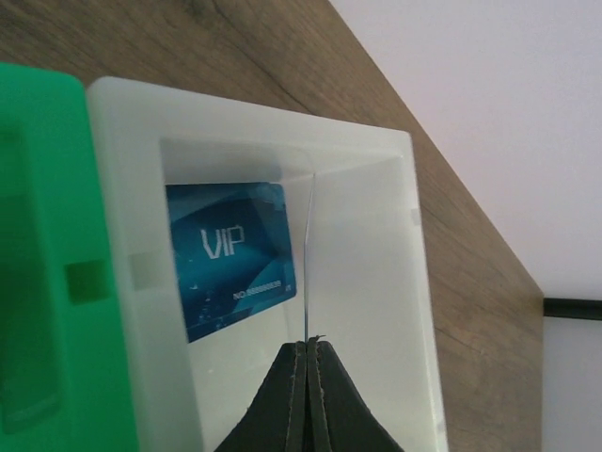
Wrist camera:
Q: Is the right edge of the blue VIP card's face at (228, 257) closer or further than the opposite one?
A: further
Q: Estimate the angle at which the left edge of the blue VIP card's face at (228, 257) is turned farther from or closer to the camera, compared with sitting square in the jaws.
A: 49 degrees closer
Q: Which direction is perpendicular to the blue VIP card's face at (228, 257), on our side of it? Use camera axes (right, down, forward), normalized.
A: x=0.74, y=-0.08, z=-0.67
